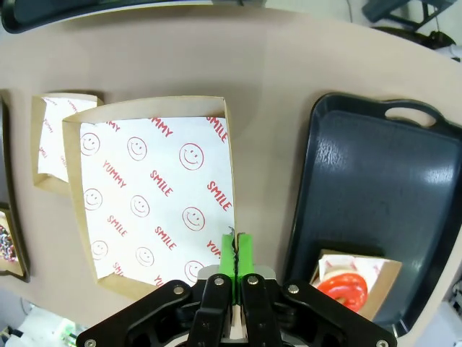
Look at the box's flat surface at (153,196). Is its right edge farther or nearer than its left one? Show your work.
Normal (right, down, forward): (-0.28, 0.21, -0.94)
Result: nearer
